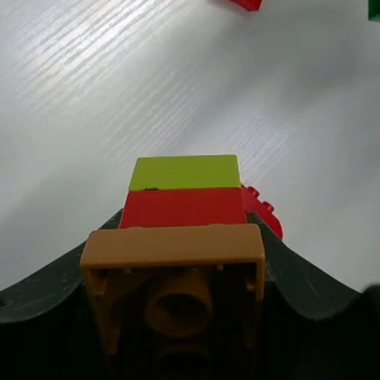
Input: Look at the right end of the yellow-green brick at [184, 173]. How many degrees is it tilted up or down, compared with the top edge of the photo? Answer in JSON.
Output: {"direction": "up", "degrees": 1}
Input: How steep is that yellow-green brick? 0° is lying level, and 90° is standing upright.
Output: 26°
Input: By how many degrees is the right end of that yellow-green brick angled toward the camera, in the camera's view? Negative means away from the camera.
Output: 6
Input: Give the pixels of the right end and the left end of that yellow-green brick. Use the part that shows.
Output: [239, 171] and [129, 174]
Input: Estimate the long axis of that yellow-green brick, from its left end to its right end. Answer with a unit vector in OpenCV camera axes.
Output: (1.00, -0.02, -0.09)
